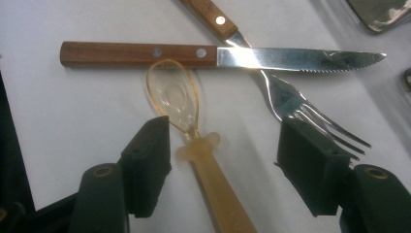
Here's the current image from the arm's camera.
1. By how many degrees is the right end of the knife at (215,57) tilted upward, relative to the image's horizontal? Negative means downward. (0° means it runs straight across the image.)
-2
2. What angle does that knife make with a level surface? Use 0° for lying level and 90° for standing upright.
0°.
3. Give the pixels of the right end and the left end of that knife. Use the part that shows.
(382,64) and (59,51)
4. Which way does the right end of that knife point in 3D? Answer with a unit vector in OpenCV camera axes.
(1.00, 0.03, 0.02)
